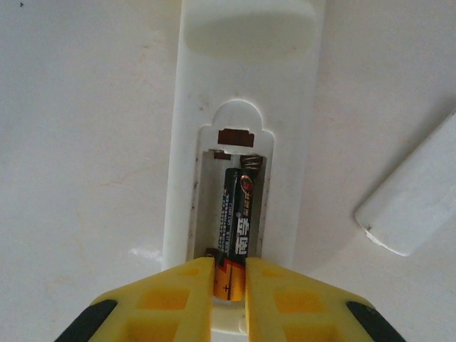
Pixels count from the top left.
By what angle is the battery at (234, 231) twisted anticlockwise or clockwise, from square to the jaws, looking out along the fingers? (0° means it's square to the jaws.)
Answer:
7 deg clockwise
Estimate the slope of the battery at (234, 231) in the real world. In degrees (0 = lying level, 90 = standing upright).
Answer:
12 deg
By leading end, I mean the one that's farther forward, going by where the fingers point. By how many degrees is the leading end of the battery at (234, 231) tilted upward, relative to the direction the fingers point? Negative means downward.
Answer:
58
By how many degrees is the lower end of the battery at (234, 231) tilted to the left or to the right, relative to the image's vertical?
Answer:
6 deg left
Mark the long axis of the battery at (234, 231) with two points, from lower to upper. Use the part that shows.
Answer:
(227, 300) and (240, 168)
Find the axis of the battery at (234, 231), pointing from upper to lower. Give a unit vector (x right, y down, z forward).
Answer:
(-0.10, 0.99, -0.10)
